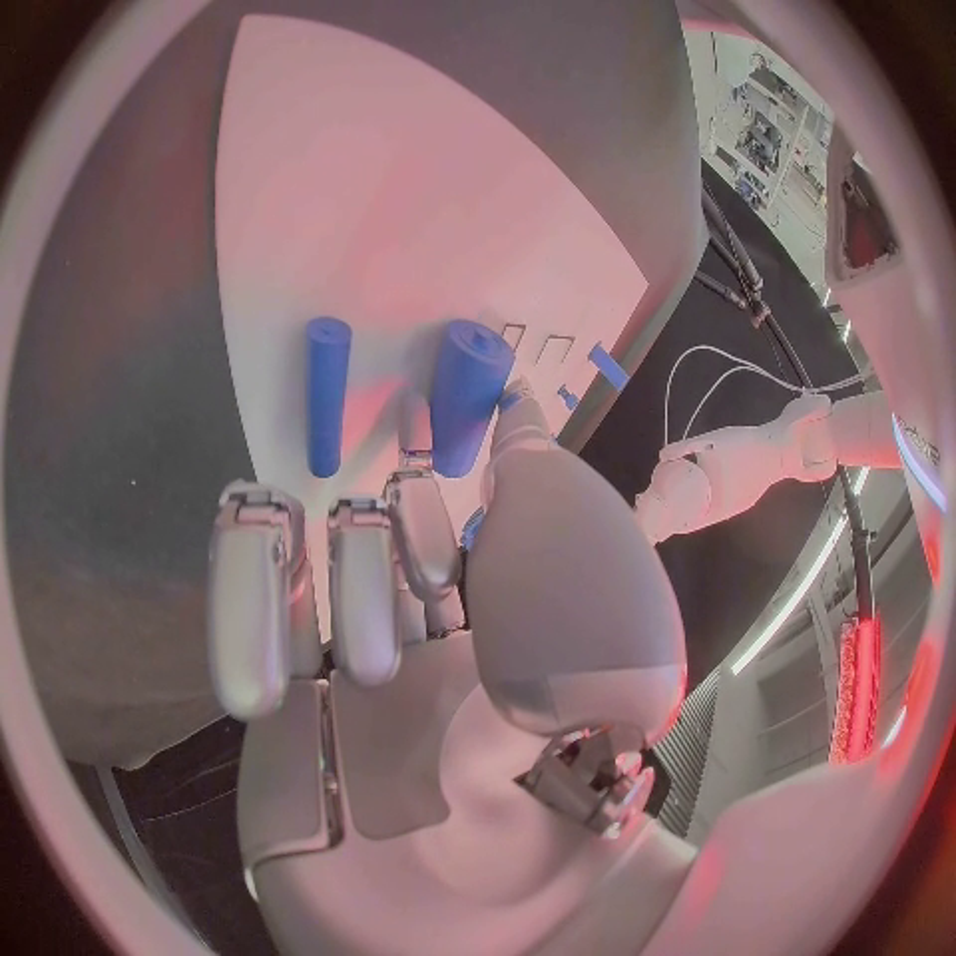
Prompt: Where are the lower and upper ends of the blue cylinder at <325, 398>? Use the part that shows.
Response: <324, 477> and <331, 318>

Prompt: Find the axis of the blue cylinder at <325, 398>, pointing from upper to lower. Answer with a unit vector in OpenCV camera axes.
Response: (-0.40, 0.65, 0.65)

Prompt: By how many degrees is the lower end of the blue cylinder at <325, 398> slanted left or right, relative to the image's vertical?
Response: Left by 3°

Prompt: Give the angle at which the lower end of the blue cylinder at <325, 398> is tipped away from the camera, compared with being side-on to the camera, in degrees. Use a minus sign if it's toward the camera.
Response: 39

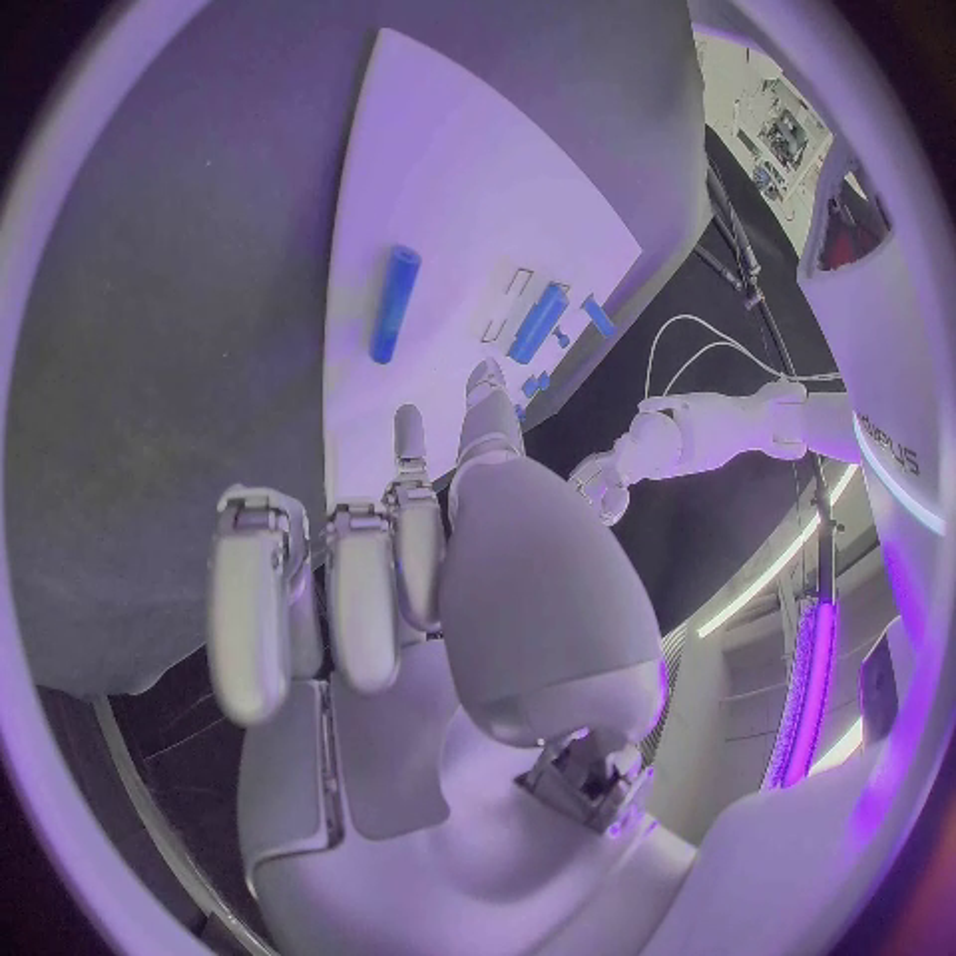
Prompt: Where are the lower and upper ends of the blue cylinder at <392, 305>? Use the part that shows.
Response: <378, 363> and <409, 248>

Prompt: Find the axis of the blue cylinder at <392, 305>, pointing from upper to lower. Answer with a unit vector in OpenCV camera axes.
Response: (-0.46, 0.51, 0.72)

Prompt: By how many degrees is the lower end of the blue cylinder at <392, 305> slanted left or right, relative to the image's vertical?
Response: Left by 15°

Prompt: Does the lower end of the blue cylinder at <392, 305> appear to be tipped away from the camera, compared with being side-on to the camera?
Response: Yes

